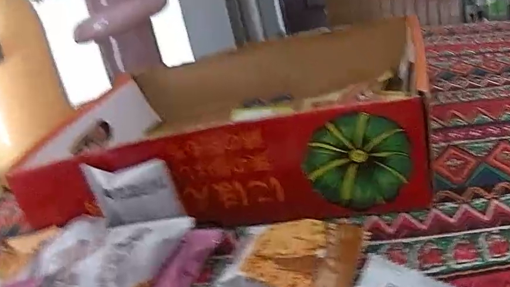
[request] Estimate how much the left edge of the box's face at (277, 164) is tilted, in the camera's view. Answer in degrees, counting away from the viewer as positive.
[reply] 15
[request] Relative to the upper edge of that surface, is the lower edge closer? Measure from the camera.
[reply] No
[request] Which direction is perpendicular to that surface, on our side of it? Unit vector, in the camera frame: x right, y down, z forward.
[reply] x=-0.27, y=0.47, z=-0.84
